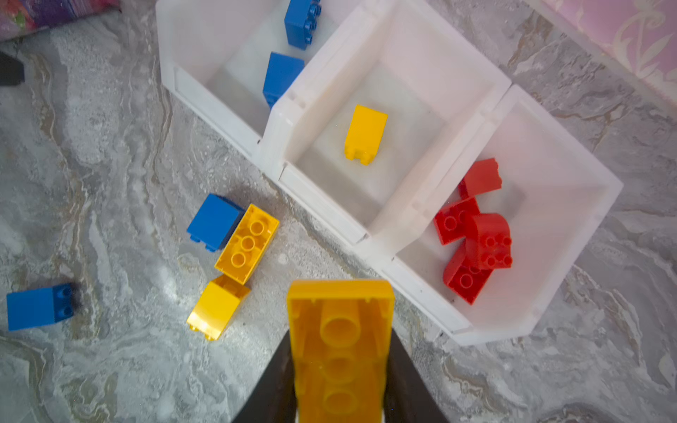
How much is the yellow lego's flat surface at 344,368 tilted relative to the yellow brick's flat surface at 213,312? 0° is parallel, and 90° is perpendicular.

19°

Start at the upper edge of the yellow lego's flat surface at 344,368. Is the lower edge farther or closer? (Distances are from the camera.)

farther

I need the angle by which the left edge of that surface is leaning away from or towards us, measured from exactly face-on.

towards by 3°

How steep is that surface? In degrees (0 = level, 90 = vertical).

19°

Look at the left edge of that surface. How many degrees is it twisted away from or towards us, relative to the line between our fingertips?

towards by 1°

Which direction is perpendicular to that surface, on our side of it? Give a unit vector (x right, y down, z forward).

(0.01, 0.29, -0.96)

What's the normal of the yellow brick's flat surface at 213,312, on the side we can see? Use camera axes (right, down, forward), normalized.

(0.07, -0.04, -1.00)

